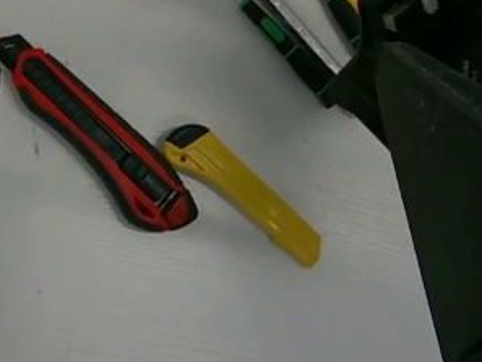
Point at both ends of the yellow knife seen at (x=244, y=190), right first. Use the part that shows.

(x=320, y=255) and (x=172, y=129)

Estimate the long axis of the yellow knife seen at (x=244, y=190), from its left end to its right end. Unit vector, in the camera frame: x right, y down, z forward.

(0.73, 0.60, 0.32)

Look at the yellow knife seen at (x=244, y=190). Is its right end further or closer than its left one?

further

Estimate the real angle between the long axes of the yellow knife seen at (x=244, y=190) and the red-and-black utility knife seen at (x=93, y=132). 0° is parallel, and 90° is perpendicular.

7°

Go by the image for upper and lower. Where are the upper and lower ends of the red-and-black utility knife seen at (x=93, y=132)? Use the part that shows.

(x=0, y=38) and (x=187, y=227)

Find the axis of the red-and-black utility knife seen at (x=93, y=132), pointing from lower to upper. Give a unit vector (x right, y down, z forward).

(-0.70, -0.68, -0.23)

